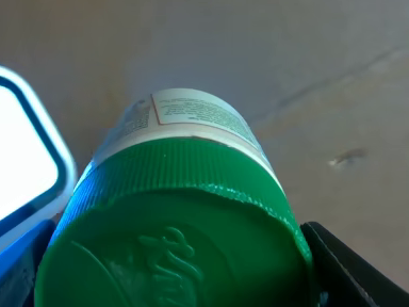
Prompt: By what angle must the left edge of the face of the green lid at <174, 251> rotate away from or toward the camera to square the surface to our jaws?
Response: Turn it 4° away from the camera

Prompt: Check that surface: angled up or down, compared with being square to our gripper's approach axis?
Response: Up

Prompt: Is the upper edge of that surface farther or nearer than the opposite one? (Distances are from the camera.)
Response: Nearer

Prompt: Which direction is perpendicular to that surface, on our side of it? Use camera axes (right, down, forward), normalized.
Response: [0.10, 0.30, -0.95]

